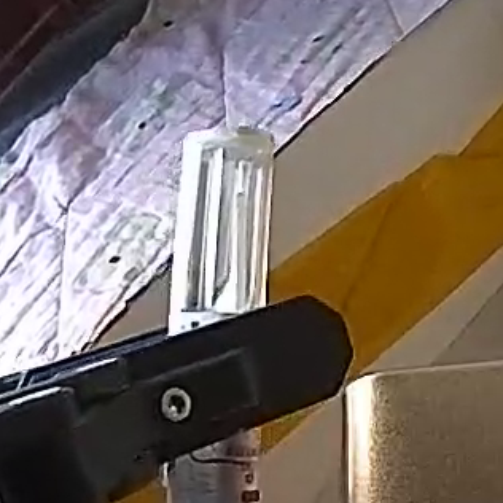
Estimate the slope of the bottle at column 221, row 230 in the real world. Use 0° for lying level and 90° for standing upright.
31°
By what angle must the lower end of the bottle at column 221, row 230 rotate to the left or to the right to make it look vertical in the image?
Turn it right by 5°
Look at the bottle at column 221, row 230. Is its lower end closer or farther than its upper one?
Closer
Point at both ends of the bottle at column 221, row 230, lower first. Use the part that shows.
column 214, row 335 and column 231, row 125
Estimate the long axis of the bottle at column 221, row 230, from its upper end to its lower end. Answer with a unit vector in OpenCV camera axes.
(-0.07, 0.99, -0.15)
